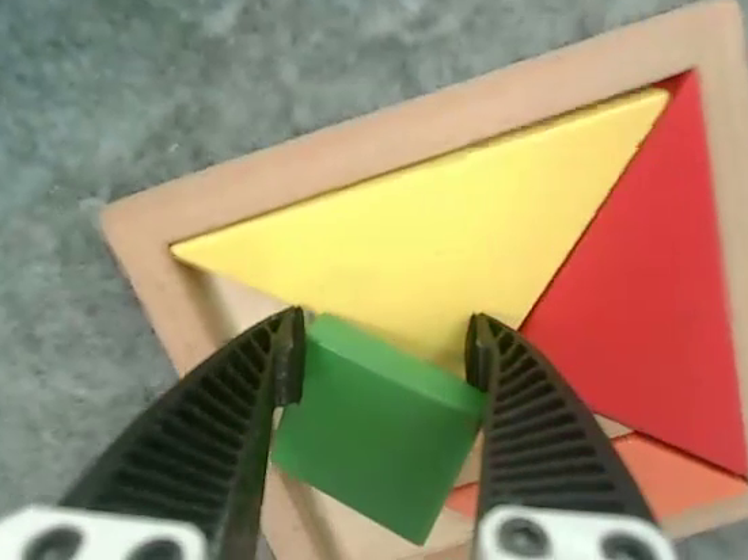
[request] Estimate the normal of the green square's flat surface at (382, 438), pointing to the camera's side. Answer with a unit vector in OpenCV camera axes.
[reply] x=-0.23, y=0.39, z=-0.89
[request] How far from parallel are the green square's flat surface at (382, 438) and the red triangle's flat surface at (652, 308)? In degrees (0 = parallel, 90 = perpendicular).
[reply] 16 degrees.
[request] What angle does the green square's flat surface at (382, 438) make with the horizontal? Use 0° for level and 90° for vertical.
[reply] 18 degrees.
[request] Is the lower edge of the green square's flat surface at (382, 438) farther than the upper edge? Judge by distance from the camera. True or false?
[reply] True.
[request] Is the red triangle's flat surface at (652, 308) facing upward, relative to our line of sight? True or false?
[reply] False.
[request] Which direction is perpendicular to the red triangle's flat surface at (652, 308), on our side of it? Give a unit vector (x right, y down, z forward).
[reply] x=0.04, y=0.41, z=-0.91
